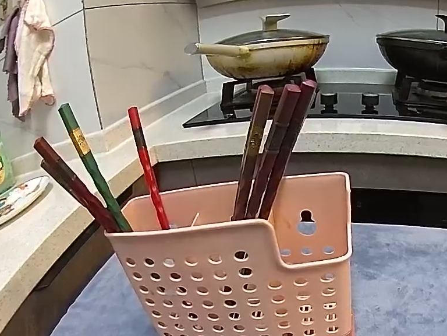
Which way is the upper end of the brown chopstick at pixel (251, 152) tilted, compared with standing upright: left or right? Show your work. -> Ends: upper (267, 85); lower (238, 221)
Axis, lower to upper (right, down, forward): [0.12, -0.87, -0.48]
Up: [-0.20, -0.92, -0.34]
Result: Right.
